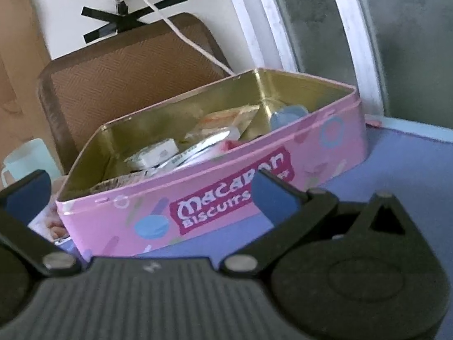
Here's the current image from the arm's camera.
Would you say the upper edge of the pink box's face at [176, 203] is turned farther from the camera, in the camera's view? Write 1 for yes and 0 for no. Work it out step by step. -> Normal (right, down, forward): x=0.23, y=0.40, z=-0.89
Result: 0
